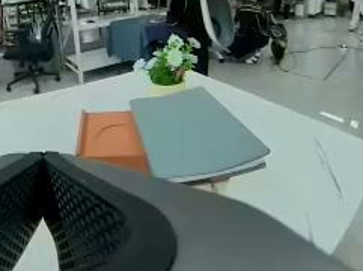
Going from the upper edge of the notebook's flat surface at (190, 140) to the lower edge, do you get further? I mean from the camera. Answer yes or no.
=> No.
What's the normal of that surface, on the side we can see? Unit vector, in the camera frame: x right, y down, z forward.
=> x=0.04, y=-0.81, z=-0.58
